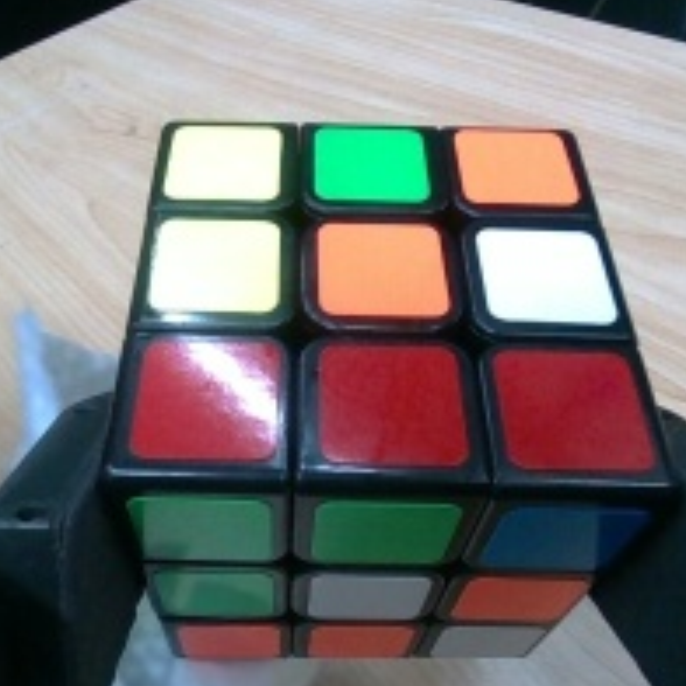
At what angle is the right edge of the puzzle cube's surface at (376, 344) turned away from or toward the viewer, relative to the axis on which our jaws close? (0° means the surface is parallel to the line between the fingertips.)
0 deg.
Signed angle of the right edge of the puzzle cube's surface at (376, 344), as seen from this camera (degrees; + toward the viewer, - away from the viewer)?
-8
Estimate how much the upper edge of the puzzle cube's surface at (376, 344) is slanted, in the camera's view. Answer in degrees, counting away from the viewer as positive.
37
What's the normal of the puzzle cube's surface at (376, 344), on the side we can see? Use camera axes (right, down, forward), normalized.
x=0.08, y=-0.60, z=-0.80
